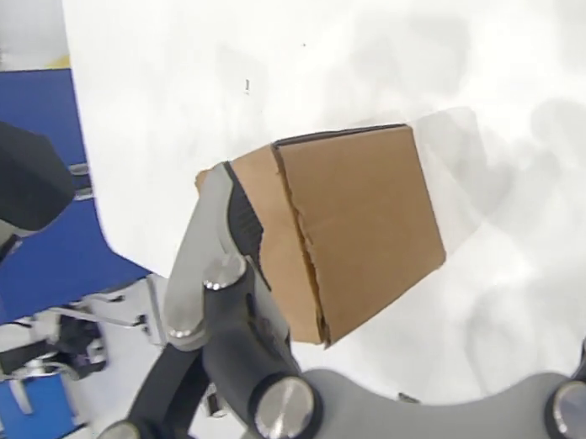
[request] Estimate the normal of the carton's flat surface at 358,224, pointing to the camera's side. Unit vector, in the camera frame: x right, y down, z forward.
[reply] (0.51, 0.02, -0.86)
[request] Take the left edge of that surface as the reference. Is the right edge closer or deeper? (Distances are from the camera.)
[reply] deeper
